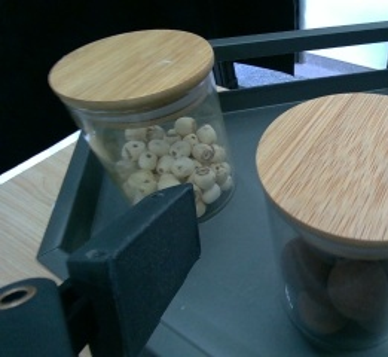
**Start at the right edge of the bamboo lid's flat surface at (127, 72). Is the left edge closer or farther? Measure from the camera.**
Farther

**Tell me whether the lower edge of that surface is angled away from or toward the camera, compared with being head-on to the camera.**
Toward

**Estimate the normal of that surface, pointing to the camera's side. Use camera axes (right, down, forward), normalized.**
(-0.25, -0.70, -0.67)

